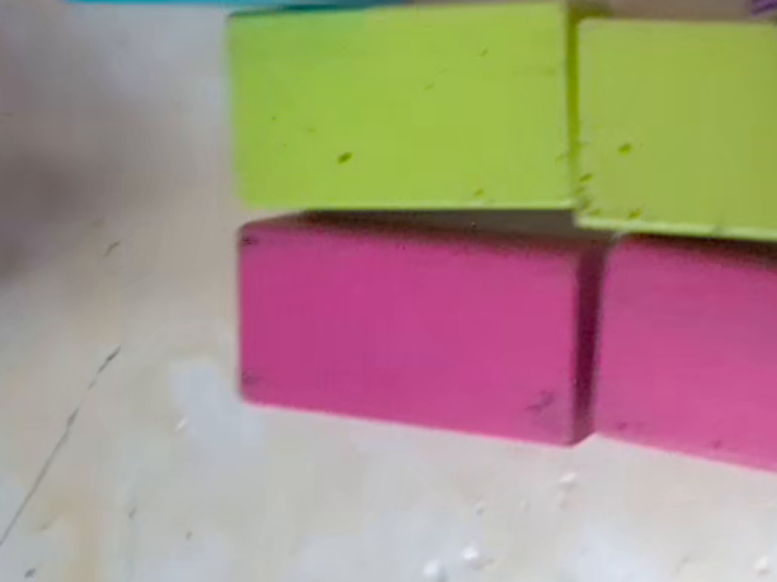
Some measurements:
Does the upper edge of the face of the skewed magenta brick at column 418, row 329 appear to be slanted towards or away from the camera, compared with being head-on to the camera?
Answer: towards
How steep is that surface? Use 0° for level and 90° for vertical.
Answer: 0 degrees
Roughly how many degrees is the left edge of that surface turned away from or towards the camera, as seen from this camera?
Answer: 35 degrees away
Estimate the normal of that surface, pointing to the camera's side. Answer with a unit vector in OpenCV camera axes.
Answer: x=-0.58, y=0.19, z=-0.79
